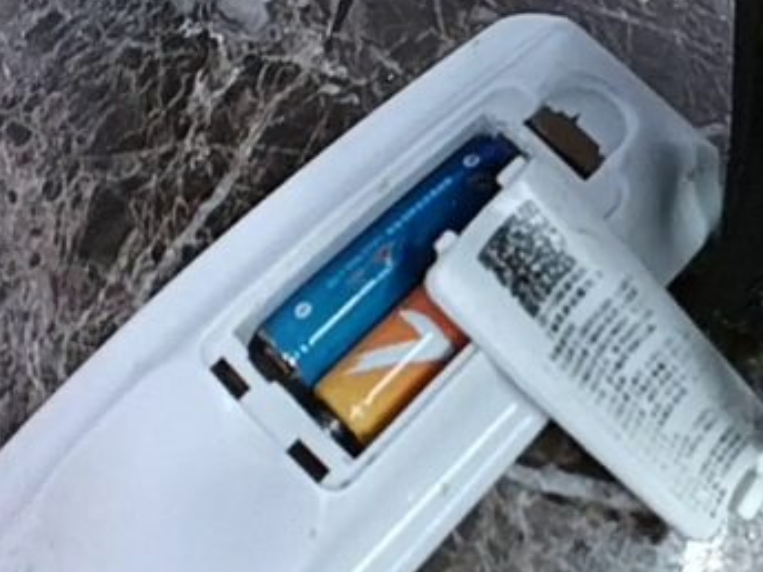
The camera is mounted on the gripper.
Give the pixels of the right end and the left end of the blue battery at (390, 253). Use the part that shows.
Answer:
(508, 141) and (277, 368)
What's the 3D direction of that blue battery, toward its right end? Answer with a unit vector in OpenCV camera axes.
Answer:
(0.68, -0.68, 0.27)
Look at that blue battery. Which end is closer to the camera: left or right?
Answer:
The left end
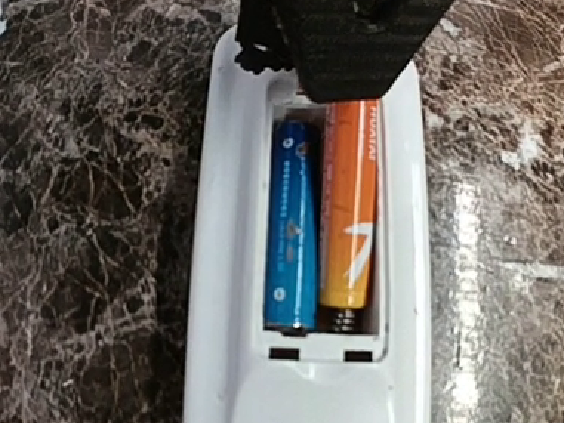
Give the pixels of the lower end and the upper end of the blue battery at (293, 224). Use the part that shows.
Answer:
(294, 329) and (292, 120)
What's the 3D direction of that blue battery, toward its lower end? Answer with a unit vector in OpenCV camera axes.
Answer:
(0.00, 0.95, -0.32)
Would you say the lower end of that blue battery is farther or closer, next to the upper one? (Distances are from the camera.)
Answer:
Closer
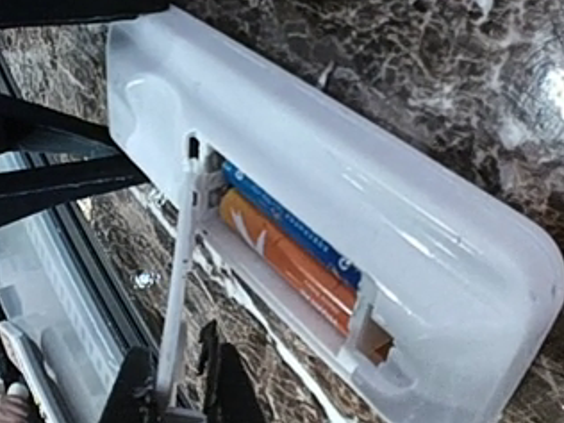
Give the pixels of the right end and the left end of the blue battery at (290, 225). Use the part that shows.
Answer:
(360, 283) and (221, 166)
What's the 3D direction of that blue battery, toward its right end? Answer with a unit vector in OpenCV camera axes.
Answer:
(0.63, 0.52, -0.57)
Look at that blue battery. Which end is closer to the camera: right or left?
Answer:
The right end
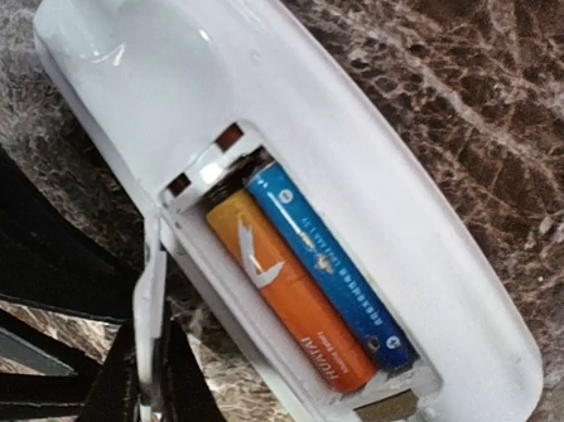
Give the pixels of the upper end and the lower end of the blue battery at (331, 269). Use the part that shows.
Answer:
(257, 171) and (403, 369)
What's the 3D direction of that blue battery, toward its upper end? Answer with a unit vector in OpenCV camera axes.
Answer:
(-0.61, -0.79, -0.01)
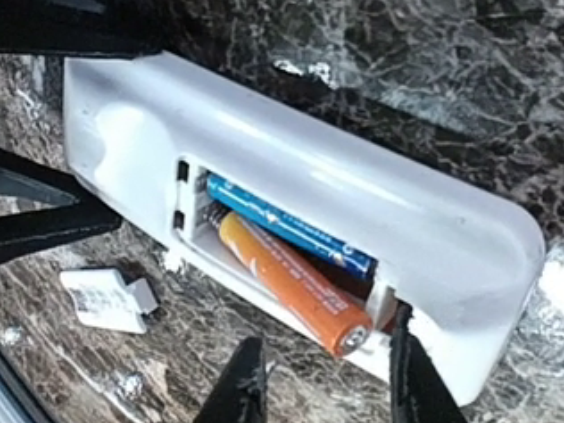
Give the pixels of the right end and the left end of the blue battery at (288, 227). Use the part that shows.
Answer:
(373, 271) and (204, 180)
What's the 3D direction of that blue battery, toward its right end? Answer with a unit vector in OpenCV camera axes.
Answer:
(0.81, 0.43, -0.41)
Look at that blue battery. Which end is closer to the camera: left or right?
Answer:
The right end
